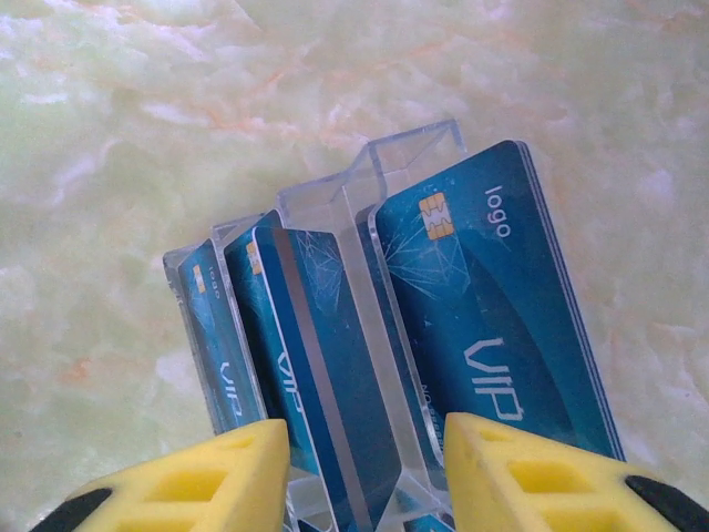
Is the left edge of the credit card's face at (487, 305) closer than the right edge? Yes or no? No.
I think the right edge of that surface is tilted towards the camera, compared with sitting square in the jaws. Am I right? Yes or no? Yes.
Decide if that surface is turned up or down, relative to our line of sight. Down.
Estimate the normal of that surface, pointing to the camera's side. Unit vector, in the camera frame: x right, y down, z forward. x=-0.72, y=0.19, z=-0.66
